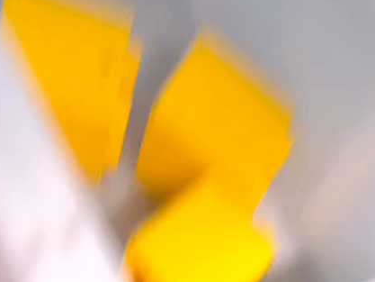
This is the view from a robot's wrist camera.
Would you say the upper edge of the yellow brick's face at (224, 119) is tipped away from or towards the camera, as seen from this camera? away from the camera
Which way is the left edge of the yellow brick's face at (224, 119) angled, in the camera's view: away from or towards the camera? towards the camera
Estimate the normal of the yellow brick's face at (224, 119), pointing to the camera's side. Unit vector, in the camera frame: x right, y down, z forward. x=0.24, y=-0.54, z=-0.80
